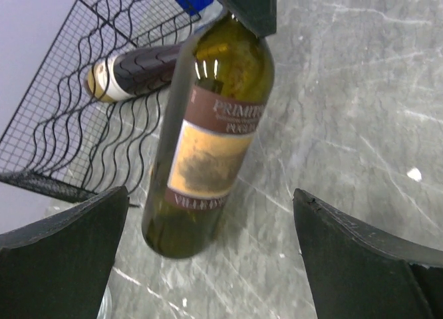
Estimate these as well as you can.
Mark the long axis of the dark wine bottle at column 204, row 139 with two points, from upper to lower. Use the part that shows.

column 241, row 15 and column 169, row 257

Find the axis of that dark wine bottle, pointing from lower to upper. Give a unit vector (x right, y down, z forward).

x=0.29, y=-0.86, z=-0.42

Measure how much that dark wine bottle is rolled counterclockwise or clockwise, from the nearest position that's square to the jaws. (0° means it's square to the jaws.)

Clockwise by 18 deg

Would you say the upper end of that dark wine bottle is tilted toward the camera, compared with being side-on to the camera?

Yep

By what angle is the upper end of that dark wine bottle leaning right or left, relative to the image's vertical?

Right by 16 deg

